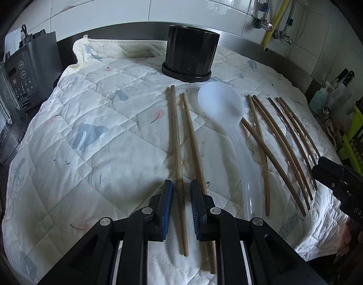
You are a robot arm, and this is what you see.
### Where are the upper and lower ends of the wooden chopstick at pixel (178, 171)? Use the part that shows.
(172, 85) and (186, 256)

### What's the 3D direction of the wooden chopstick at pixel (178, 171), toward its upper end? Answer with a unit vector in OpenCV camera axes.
[-0.08, -0.78, 0.62]

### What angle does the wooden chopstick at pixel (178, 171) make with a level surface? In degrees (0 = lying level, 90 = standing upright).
0 degrees

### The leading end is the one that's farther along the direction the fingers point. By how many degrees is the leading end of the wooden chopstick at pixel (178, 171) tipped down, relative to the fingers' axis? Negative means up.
-39

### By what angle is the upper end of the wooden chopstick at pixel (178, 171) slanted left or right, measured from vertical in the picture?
left by 5 degrees

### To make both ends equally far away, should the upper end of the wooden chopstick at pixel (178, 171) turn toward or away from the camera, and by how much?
turn it toward the camera by 40 degrees

